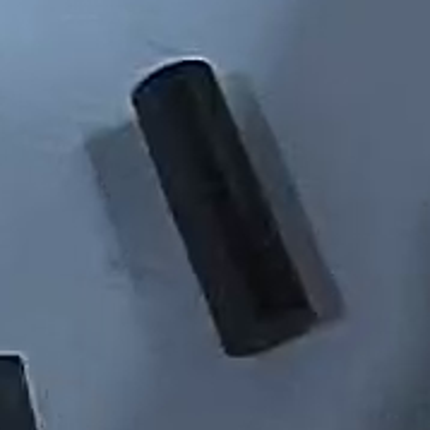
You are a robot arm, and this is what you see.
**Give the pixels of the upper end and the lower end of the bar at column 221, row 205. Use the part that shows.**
column 163, row 65 and column 277, row 346

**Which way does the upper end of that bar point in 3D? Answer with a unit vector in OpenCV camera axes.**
(-0.36, -0.87, 0.34)

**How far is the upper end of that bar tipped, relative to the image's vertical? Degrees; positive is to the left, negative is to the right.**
22

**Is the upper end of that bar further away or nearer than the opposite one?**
Further away.

